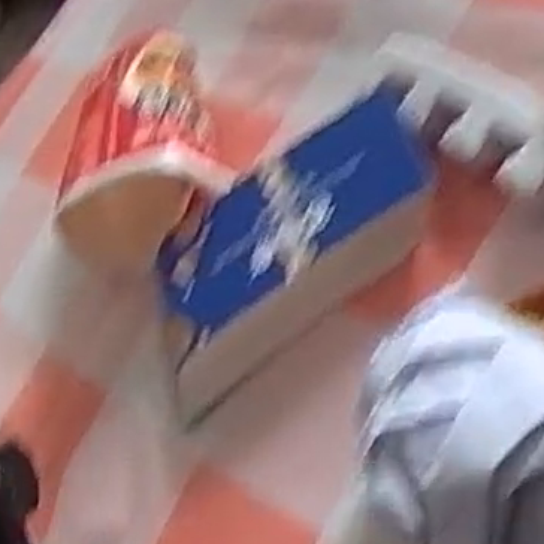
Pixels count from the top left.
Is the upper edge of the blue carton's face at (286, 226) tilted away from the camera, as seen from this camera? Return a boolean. True
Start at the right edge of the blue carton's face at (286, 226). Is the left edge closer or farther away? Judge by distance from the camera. Farther away.
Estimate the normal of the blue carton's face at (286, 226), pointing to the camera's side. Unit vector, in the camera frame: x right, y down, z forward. x=-0.55, y=-0.55, z=-0.63
